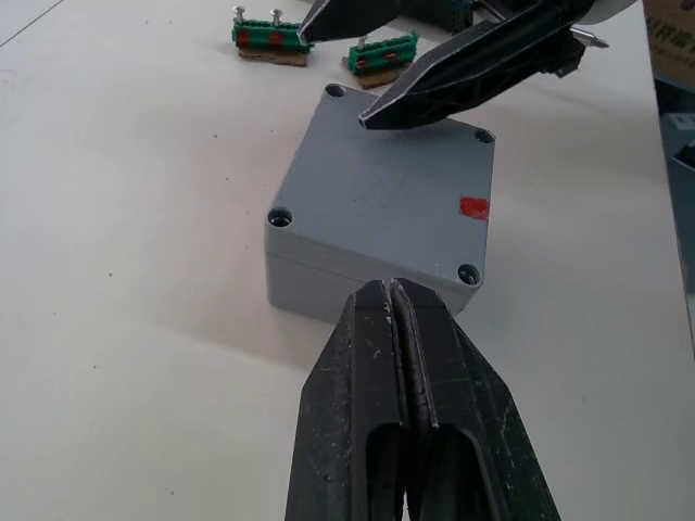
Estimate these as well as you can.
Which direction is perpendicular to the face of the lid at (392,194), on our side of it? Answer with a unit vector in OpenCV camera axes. (0.14, -0.49, -0.86)
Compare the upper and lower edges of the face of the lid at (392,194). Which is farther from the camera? Upper.
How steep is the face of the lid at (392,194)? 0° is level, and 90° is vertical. 2°.
